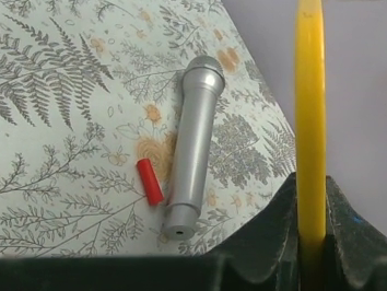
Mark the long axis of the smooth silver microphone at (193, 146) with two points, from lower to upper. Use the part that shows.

(180, 239) and (206, 55)

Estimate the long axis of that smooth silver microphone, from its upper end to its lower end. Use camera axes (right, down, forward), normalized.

(-0.10, 0.73, -0.68)

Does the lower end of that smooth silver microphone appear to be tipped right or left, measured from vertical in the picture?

left

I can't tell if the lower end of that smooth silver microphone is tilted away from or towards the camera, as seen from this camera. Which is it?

towards

